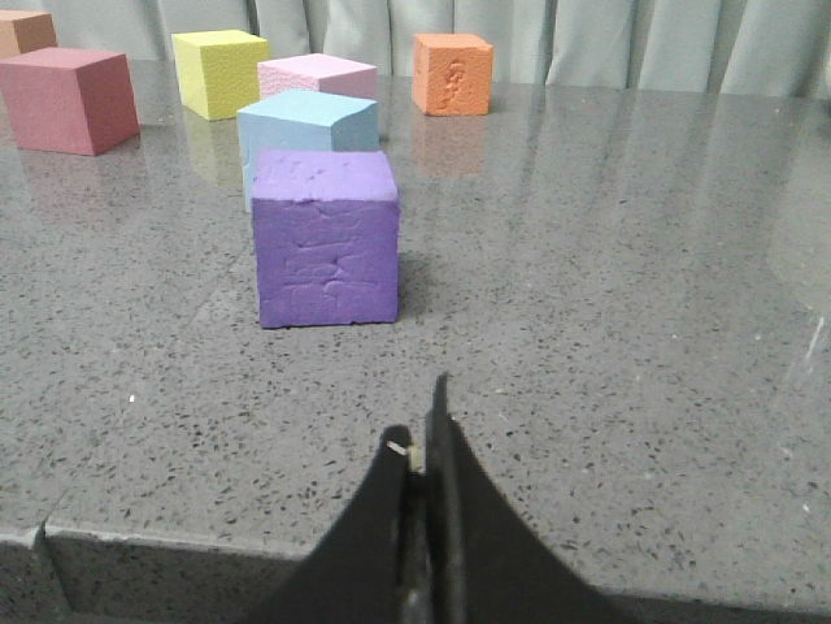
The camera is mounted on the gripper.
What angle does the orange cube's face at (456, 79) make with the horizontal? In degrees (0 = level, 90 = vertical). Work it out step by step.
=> Normal (right, down, forward): (0.20, 0.58, -0.79)
Up: (0.04, -0.85, -0.53)
Result: 86 degrees
